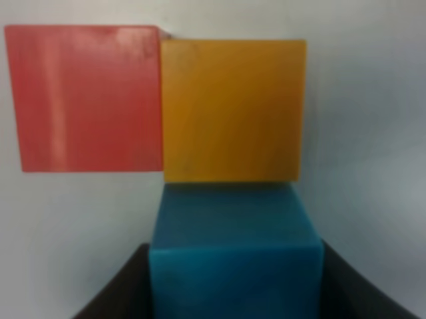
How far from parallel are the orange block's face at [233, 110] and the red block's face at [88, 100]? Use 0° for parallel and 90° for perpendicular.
2 deg
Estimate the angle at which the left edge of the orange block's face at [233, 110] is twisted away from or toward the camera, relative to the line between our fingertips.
1 deg toward
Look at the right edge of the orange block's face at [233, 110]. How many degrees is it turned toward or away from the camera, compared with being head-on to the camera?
5 deg away
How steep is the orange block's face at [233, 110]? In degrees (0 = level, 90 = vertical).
2 deg
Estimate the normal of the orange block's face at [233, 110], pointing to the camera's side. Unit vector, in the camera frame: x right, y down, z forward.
x=0.04, y=0.24, z=-0.97
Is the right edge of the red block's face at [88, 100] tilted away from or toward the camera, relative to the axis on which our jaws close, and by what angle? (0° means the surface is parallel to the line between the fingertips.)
2 deg away
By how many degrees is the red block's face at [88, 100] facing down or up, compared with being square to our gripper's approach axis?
8 deg up
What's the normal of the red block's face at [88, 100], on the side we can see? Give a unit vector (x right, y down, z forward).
x=0.07, y=0.26, z=-0.96
